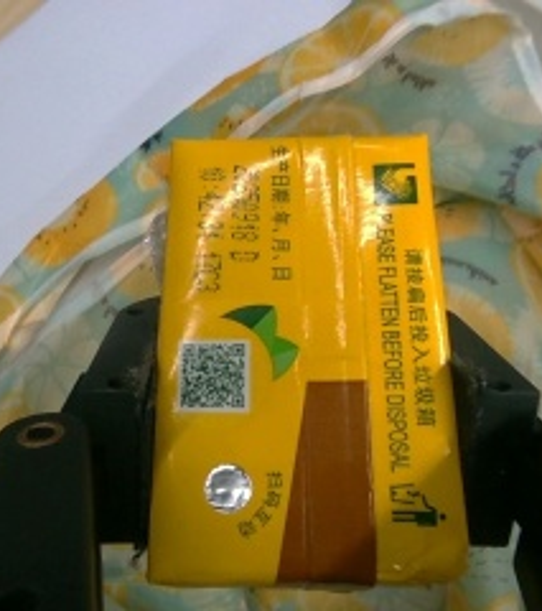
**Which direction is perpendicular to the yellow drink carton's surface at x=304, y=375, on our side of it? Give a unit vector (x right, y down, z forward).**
[0.03, -0.31, -0.95]

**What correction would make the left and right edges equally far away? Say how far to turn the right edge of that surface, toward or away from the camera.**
Turn it 5 degrees toward the camera

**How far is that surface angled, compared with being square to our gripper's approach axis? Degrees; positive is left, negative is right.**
2

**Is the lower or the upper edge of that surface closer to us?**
Lower

